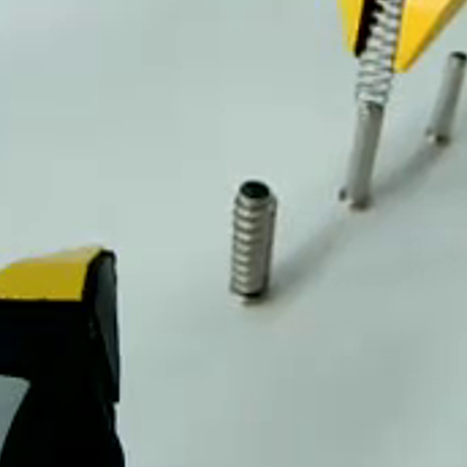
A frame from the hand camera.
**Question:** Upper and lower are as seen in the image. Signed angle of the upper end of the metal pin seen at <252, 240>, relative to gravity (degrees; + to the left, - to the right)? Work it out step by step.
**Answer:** Ends: upper <257, 180>; lower <248, 300>
Axis, lower to upper (right, down, forward): (0.04, -0.69, -0.72)
Up: (0.03, -0.70, -0.72)
Result: 0

